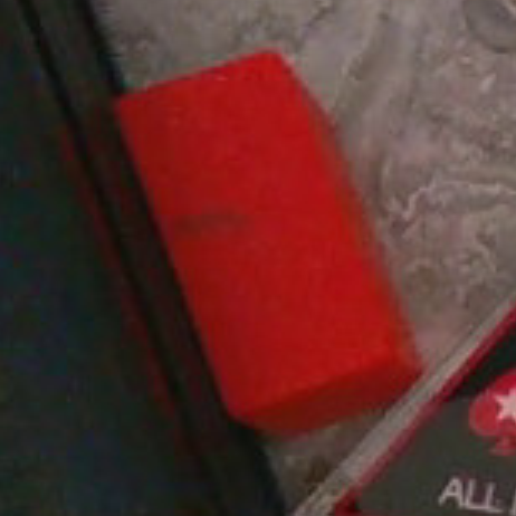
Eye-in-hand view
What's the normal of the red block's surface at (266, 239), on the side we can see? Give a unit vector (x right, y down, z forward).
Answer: [-0.28, -0.26, -0.92]
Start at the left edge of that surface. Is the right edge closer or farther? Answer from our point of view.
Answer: closer
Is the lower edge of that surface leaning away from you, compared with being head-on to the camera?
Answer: nope
